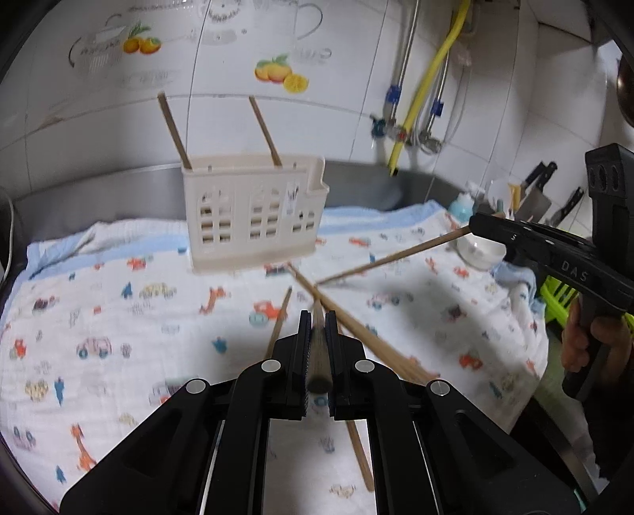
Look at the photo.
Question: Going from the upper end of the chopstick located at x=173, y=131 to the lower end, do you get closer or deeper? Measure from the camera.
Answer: deeper

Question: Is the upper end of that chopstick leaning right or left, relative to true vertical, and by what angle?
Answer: 21° left

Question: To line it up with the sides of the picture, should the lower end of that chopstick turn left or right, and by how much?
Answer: turn it 21° left

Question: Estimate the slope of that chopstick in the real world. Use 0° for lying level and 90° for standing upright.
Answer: 63°

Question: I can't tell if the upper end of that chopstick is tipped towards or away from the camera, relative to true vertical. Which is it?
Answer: towards

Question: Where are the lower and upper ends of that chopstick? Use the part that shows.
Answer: x=189, y=170 and x=159, y=92

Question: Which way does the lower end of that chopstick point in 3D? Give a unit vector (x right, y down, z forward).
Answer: x=-0.03, y=0.47, z=0.88

